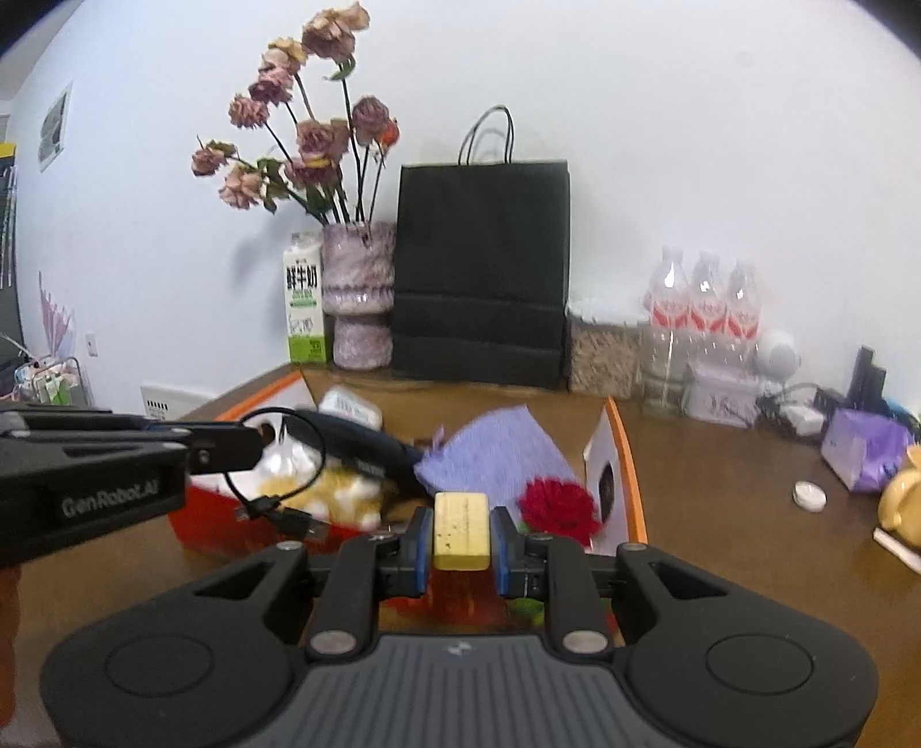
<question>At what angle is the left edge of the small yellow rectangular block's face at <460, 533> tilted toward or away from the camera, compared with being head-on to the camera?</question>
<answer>toward by 1°</answer>
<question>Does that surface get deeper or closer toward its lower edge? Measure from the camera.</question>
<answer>closer</answer>
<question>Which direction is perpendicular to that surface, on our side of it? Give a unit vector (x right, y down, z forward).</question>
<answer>[0.01, -0.83, -0.55]</answer>
